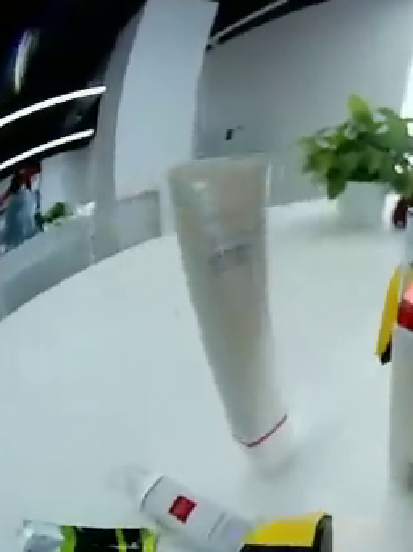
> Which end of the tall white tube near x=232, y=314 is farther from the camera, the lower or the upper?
the lower end
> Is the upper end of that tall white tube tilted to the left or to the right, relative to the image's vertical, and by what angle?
10 degrees to the left
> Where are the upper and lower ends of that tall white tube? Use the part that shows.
x=221, y=157 and x=273, y=467
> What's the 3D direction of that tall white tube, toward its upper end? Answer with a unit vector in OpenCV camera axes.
(-0.19, -0.96, -0.23)
